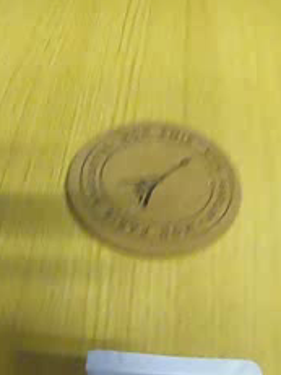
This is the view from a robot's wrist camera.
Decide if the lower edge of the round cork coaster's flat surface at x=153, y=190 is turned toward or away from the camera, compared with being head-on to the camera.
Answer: Toward the camera
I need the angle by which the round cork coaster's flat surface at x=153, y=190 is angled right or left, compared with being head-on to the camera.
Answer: Right by 7°
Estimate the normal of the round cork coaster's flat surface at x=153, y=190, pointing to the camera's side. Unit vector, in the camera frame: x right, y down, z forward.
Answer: x=0.08, y=-0.60, z=-0.79
